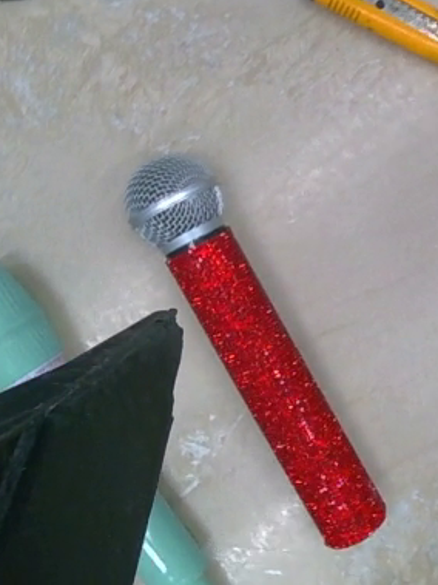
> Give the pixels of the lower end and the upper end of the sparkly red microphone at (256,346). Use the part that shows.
(367,537) and (150,162)
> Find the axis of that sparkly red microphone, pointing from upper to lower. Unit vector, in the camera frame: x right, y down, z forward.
(0.50, 0.86, 0.08)
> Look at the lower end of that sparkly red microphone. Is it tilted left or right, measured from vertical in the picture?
Right.
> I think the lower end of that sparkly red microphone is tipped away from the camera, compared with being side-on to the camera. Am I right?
Yes.
